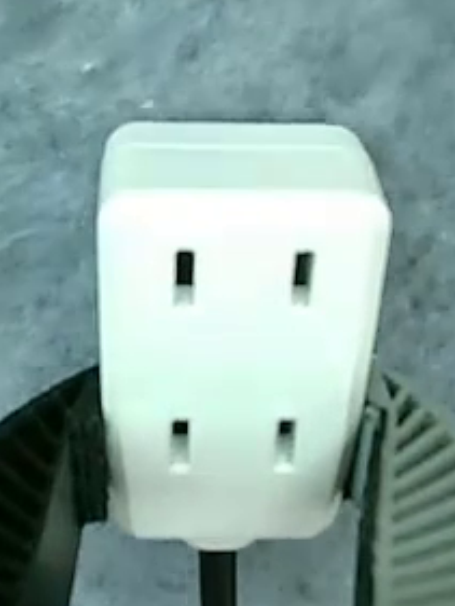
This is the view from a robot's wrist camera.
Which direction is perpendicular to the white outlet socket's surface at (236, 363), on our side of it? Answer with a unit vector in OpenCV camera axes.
(0.02, 0.58, -0.82)
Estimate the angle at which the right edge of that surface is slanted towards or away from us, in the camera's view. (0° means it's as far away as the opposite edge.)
2 deg away
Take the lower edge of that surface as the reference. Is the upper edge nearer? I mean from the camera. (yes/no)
yes
